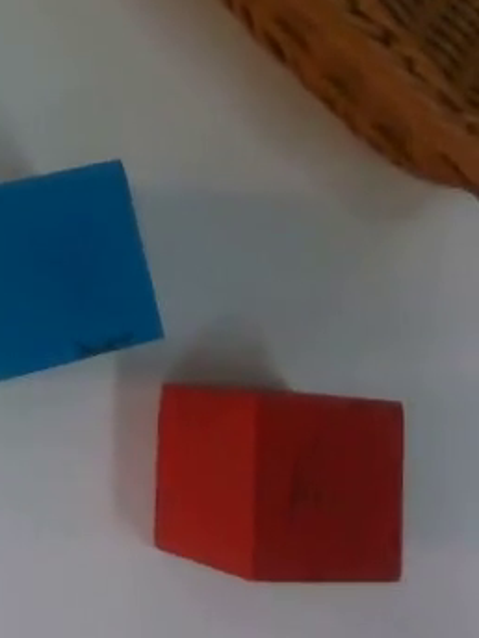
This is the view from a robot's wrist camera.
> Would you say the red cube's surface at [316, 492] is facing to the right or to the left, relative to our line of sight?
Right
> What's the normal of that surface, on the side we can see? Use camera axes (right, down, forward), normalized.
x=0.56, y=-0.03, z=-0.82
